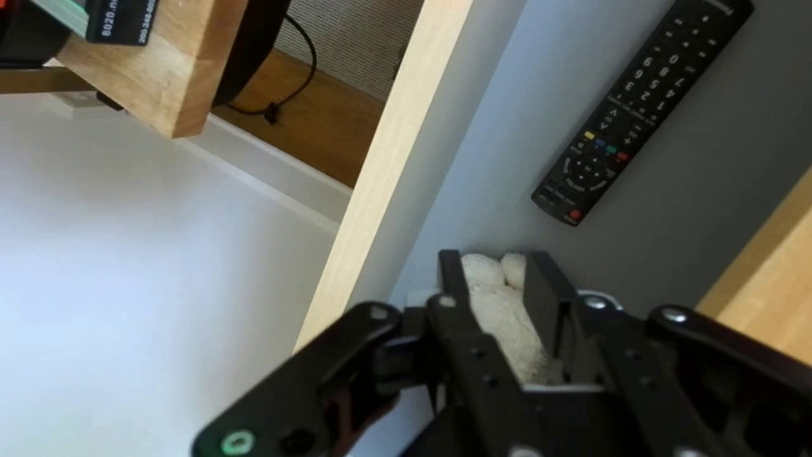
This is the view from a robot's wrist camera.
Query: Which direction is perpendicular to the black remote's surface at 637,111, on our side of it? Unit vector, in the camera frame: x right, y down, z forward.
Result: [-0.37, 0.26, -0.89]
